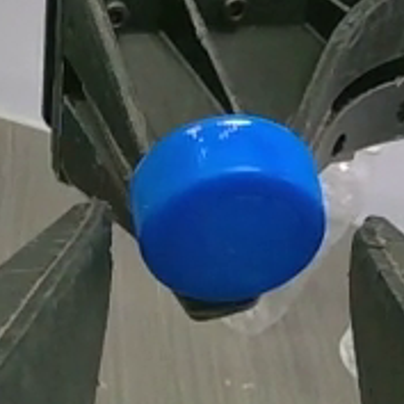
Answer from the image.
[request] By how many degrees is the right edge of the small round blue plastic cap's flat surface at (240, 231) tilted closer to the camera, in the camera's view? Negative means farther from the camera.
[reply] -6
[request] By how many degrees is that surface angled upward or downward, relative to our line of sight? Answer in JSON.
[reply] {"direction": "down", "degrees": 40}
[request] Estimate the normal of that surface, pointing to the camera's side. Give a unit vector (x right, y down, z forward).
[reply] x=0.04, y=0.61, z=-0.79
